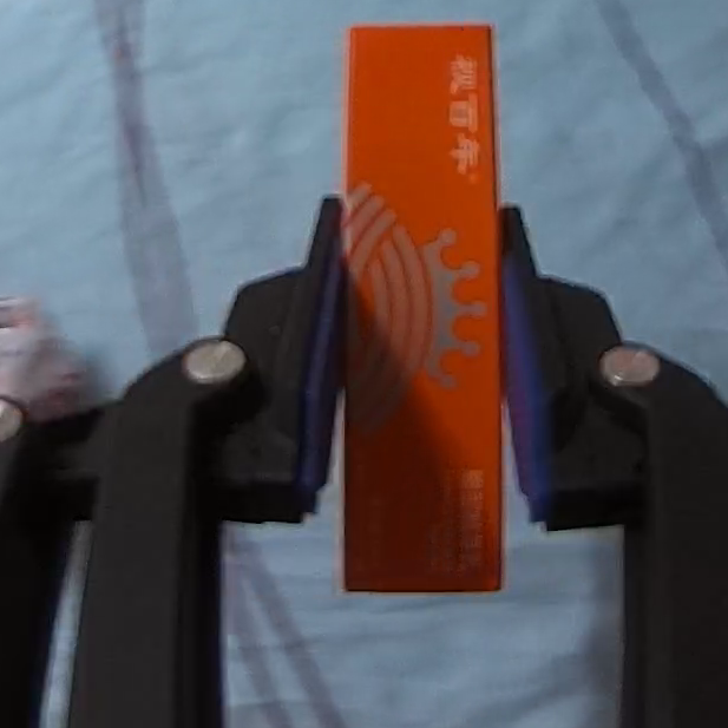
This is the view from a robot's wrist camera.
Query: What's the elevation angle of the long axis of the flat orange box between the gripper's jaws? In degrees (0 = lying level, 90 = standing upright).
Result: 7 deg.
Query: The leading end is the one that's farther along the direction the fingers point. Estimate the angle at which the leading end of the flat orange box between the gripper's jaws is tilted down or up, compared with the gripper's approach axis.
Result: 52 deg up.
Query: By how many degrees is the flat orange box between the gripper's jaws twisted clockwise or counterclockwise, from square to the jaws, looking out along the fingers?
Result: 1 deg counterclockwise.
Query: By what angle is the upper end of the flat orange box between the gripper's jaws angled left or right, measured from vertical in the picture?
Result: 1 deg left.
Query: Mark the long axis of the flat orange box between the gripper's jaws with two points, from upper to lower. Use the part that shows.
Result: [419, 24] and [425, 594]
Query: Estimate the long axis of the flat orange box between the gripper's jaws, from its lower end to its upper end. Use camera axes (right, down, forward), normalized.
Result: (0.00, -1.00, -0.03)
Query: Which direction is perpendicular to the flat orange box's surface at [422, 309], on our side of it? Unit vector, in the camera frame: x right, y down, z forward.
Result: (-0.06, 0.03, -1.00)
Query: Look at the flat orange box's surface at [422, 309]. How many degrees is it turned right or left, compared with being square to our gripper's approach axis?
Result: 0 deg.
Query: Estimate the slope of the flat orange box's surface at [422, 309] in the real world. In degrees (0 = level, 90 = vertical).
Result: 8 deg.
